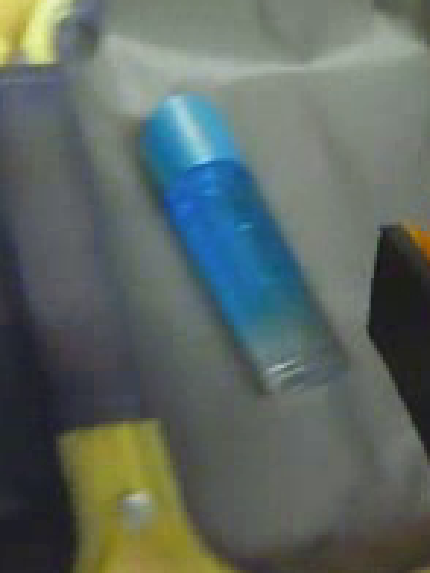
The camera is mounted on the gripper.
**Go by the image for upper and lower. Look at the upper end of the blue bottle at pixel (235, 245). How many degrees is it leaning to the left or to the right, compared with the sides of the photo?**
to the left by 27 deg

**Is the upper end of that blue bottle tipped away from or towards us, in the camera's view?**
away from us

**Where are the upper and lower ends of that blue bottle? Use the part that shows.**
(164, 100) and (309, 389)

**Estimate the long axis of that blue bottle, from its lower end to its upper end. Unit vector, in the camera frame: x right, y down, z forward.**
(-0.38, -0.91, 0.18)

